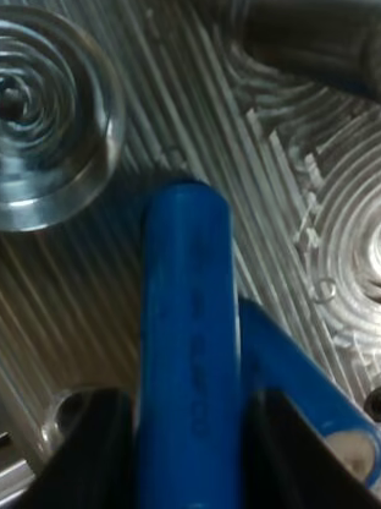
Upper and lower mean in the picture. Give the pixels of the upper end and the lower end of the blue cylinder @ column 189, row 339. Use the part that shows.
column 185, row 183 and column 194, row 508
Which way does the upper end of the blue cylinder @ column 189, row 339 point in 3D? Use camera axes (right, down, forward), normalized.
[-0.02, -0.68, 0.73]
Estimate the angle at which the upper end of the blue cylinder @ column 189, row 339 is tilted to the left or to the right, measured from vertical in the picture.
To the left by 2 deg
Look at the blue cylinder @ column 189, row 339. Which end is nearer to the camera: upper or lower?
The lower end
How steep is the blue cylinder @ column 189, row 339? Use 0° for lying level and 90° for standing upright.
65 deg
